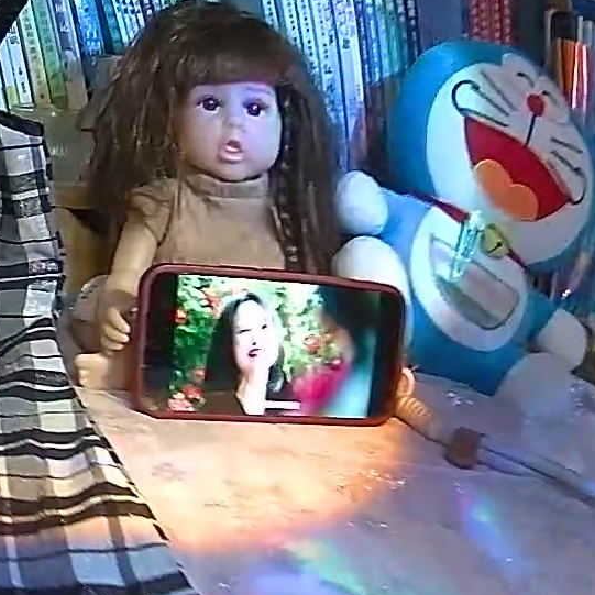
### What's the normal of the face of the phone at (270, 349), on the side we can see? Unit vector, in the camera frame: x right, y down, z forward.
(0.43, 0.11, -0.90)

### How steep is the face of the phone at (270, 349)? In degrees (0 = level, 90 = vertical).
80°

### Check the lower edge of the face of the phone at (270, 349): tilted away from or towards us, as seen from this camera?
away

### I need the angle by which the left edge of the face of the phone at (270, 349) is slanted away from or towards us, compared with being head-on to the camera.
24° towards

